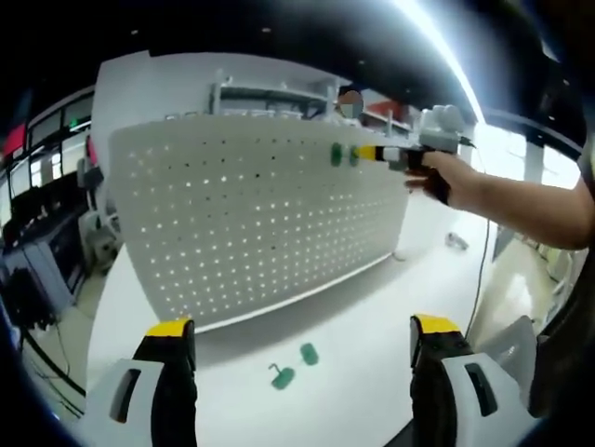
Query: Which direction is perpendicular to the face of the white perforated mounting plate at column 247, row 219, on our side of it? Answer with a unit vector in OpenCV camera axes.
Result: (0.53, 0.34, -0.77)
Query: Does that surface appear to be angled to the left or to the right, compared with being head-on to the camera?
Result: right
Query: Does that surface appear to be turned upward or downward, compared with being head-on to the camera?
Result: down
